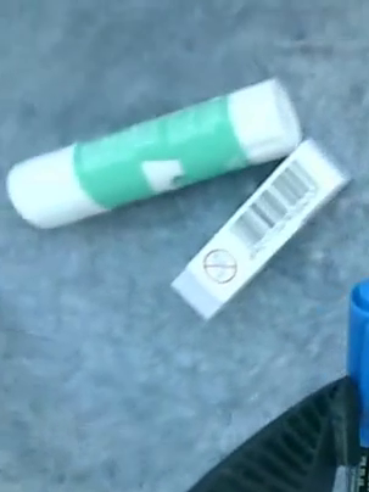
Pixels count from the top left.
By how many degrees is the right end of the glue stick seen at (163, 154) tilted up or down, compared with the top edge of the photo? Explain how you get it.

Ends: right (294, 109); left (14, 207)
Result: up by 19°

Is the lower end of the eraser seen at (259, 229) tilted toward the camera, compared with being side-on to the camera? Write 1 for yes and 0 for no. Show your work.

Ends: lower (188, 305); upper (327, 155)
Axis, upper to lower (right, down, forward): (-0.57, 0.69, 0.45)
Result: 0

